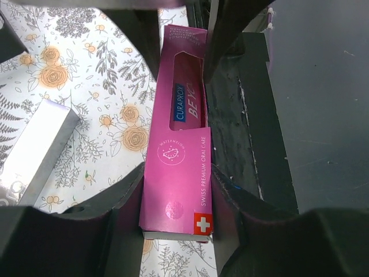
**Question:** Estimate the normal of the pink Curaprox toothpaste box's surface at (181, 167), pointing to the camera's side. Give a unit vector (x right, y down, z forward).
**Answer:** (0.08, -0.50, -0.86)

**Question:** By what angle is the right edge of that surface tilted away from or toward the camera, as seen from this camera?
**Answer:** 4° away from the camera.

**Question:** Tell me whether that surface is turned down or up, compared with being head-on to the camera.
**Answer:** Up.

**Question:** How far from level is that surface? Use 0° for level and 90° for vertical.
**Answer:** 13°.

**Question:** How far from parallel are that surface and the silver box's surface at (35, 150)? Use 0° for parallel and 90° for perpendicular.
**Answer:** 13°.

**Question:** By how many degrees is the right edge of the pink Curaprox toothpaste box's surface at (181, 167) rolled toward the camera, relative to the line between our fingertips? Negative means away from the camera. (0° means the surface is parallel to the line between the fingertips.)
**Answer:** -4

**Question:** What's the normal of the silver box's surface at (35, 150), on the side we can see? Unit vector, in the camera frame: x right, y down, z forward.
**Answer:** (0.13, -0.28, -0.95)

